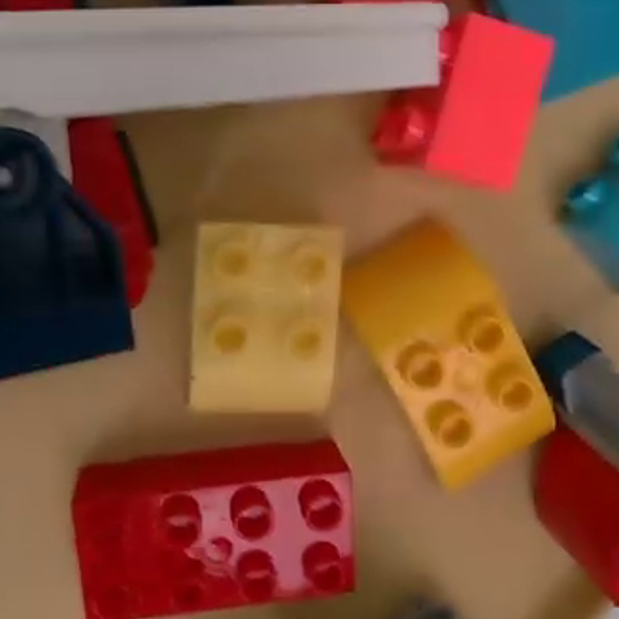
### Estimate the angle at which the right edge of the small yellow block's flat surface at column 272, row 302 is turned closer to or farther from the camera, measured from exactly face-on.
7° farther

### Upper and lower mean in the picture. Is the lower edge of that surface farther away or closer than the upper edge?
Farther away

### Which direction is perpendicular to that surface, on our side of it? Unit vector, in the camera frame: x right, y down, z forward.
[0.17, 0.18, -0.97]

